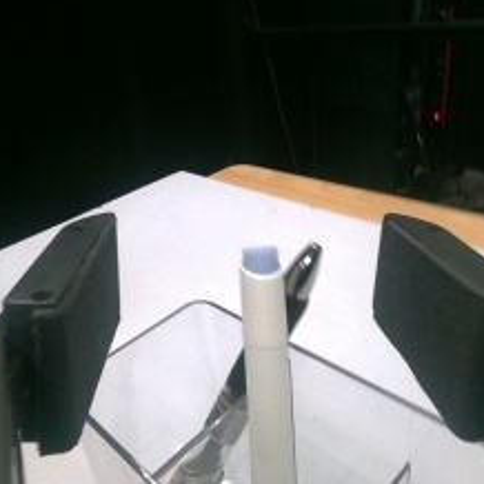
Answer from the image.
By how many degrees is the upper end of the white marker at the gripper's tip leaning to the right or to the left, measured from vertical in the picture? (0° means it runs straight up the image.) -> 2° to the left
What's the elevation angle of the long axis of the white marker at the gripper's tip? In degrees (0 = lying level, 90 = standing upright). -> 70°
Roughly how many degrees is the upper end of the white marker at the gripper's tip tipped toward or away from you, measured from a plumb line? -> 20° away from me
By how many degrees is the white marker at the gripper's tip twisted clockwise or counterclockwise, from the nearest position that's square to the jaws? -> 4° counterclockwise
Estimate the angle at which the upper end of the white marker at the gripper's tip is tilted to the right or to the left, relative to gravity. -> 2° to the right
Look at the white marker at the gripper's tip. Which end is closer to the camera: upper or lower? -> the upper end
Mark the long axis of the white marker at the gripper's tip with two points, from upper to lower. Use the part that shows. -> x=263, y=246 and x=272, y=483
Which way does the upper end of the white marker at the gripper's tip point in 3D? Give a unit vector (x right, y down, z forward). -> [-0.04, -0.99, -0.16]
